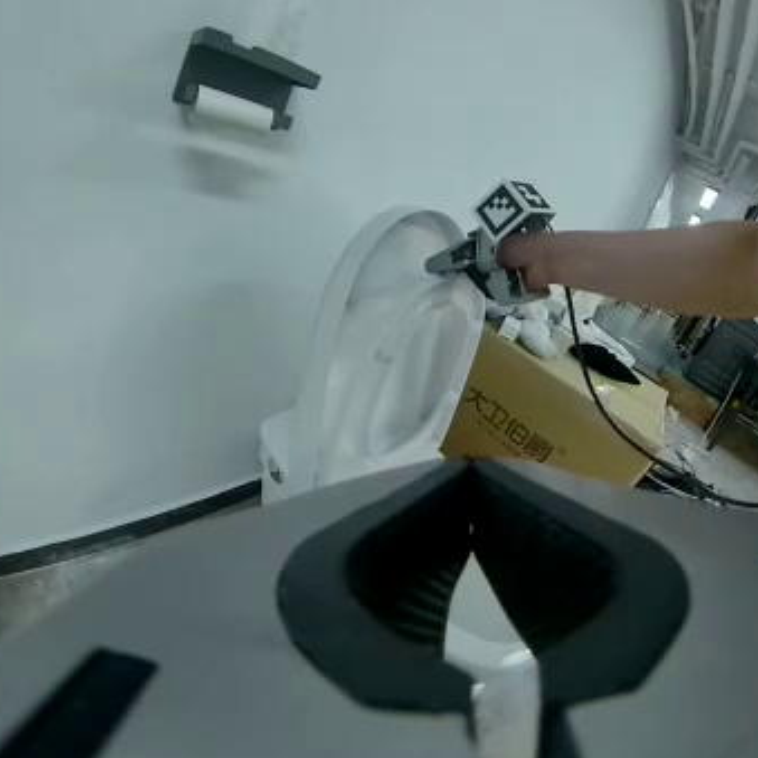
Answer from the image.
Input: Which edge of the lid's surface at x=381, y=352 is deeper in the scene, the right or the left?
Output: Right
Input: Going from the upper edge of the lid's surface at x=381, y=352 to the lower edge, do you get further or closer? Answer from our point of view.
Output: Further
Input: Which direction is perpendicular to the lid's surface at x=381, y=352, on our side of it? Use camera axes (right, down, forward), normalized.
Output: [0.66, 0.48, -0.59]
